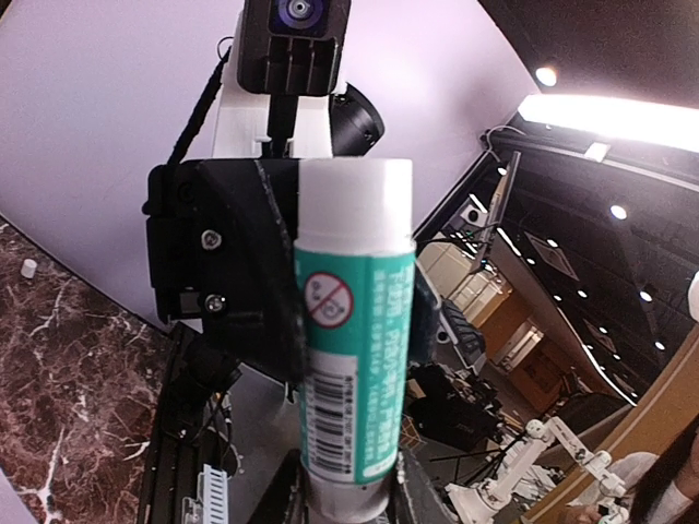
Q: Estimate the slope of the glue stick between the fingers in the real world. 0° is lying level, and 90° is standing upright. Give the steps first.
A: Ends: lower x=353, y=523; upper x=354, y=158
Axis, upper to lower (right, down, forward): (0.01, 0.97, 0.23)
Up: (0.65, -0.75, -0.12)
Result: 48 degrees
